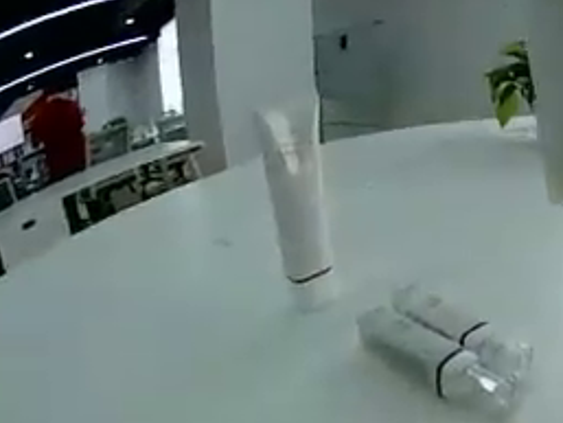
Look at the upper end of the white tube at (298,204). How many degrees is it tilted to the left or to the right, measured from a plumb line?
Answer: 1° to the left
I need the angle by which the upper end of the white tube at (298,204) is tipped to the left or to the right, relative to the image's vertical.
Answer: 8° to the left
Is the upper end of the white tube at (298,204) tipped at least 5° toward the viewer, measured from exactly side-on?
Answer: Yes
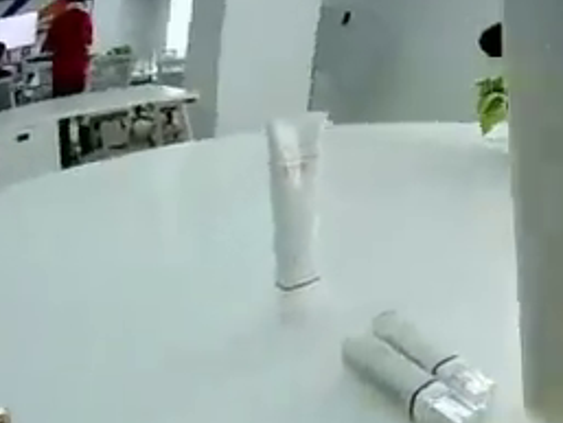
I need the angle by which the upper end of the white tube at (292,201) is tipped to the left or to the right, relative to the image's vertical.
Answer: 1° to the left
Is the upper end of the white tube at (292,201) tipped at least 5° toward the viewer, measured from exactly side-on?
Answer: Yes
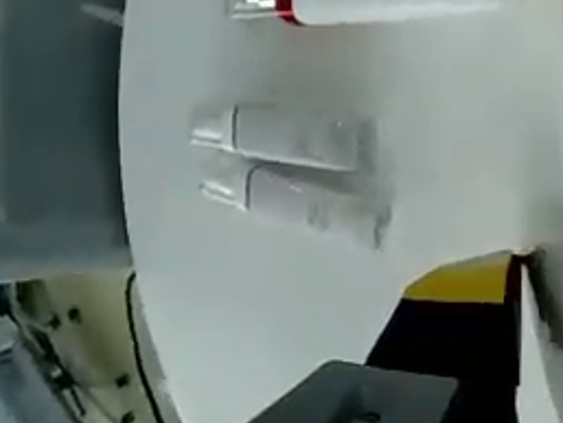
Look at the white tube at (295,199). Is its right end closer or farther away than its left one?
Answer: Closer
